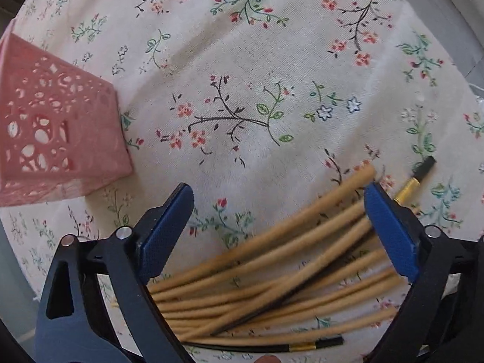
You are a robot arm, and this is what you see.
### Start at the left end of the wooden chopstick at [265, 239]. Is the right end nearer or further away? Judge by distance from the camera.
Nearer

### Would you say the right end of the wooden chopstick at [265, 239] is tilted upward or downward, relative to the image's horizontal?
Up

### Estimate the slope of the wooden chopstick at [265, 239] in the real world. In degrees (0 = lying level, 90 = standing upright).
1°

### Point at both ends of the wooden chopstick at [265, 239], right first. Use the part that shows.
[374, 167] and [148, 290]

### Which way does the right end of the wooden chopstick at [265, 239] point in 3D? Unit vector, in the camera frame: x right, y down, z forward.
(0.83, -0.52, -0.20)

